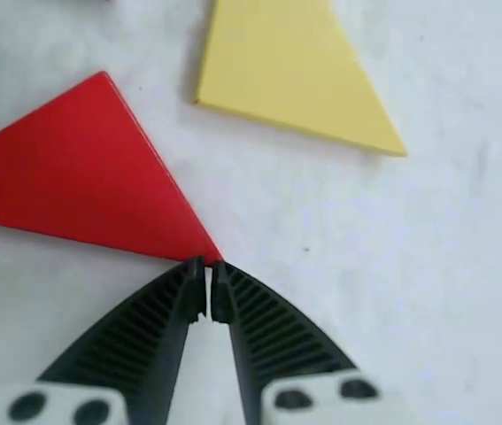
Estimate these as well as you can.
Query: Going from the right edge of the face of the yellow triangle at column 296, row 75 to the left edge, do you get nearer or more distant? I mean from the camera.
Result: Nearer.
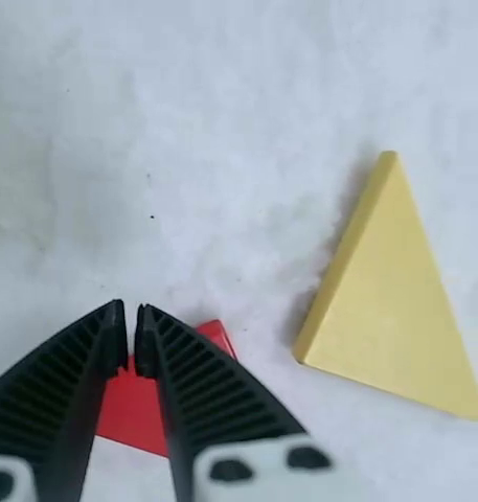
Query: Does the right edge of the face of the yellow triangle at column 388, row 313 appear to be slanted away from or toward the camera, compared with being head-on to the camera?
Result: Away from the camera.
